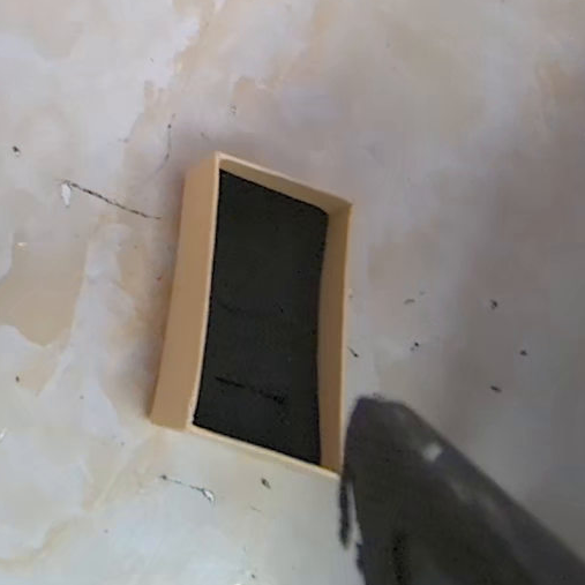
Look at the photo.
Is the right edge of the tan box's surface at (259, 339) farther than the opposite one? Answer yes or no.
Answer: yes
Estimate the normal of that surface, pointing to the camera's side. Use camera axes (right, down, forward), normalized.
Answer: [0.48, -0.16, -0.86]
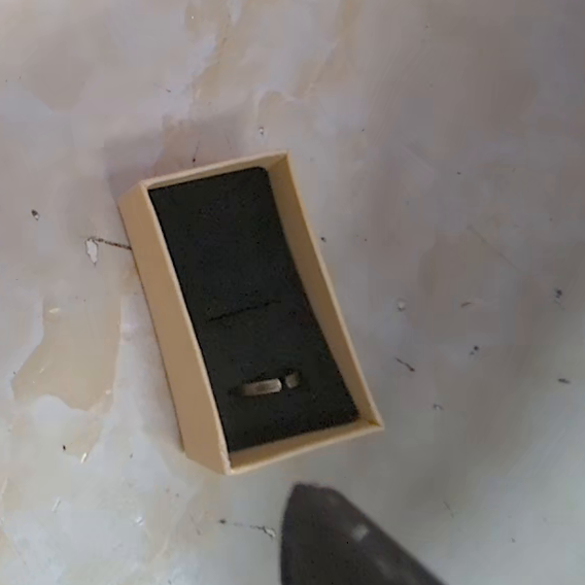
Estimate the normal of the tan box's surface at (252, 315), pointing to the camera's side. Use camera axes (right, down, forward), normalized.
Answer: [0.47, -0.09, -0.88]
